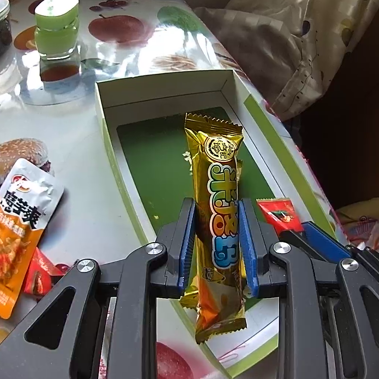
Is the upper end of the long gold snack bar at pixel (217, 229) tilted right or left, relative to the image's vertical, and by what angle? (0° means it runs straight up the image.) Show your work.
Ends: upper (212, 112); lower (221, 342)
Result: 2° left.
